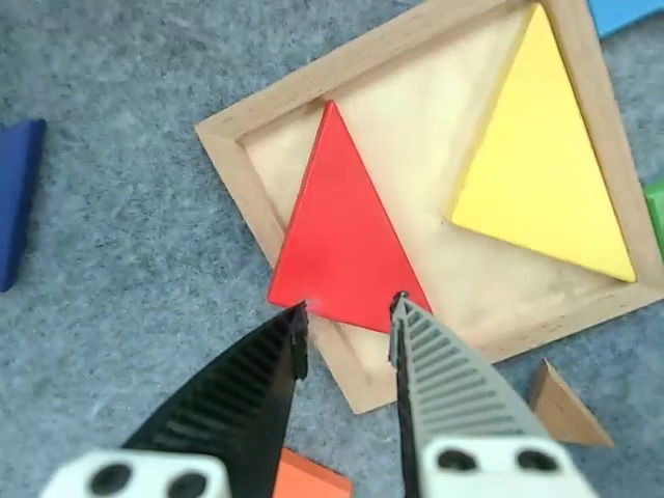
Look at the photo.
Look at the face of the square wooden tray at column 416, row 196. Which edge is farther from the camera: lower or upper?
lower
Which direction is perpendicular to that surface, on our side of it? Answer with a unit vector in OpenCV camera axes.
(-0.03, 0.32, -0.95)
